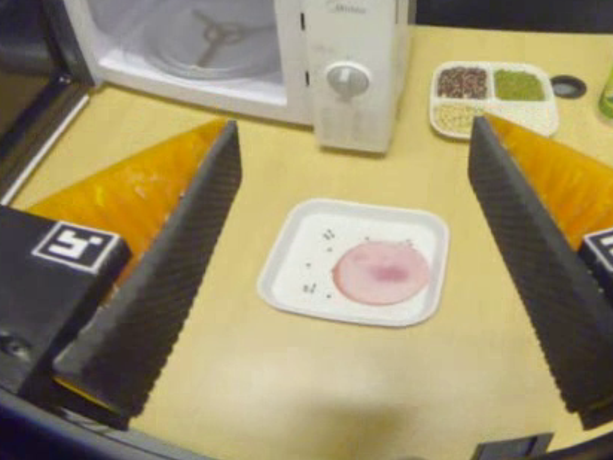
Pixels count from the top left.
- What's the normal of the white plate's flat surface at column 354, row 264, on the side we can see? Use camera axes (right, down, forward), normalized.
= (-0.09, -0.50, -0.86)
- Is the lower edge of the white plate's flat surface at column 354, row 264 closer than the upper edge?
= Yep
